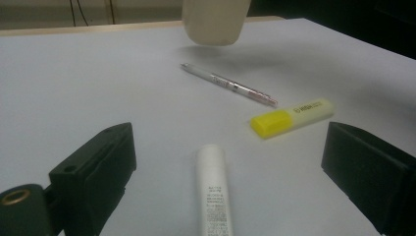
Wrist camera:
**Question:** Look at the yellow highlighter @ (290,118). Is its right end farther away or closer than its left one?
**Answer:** farther away

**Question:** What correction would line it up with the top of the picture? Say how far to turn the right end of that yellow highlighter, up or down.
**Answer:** turn it down by 17 degrees

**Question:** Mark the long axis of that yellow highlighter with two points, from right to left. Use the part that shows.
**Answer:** (333,105) and (251,129)

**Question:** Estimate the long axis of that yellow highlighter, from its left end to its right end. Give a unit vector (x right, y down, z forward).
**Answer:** [0.88, -0.22, 0.42]

